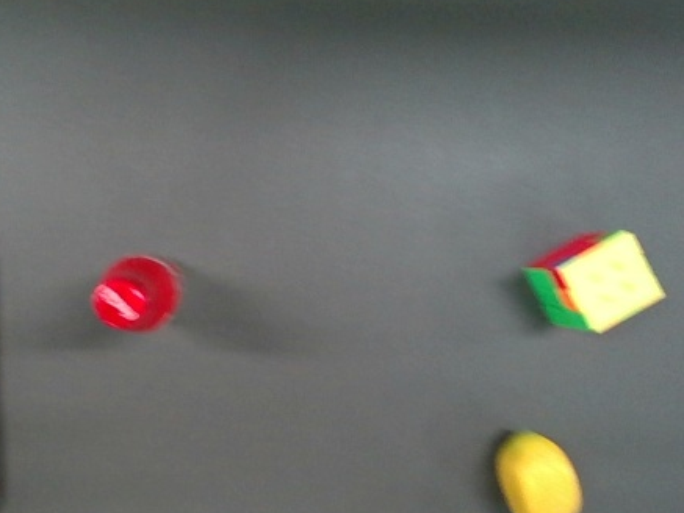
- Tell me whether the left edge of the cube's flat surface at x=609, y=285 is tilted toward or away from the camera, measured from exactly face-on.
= toward
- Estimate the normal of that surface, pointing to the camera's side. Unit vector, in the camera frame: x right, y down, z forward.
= [0.20, -0.02, -0.98]
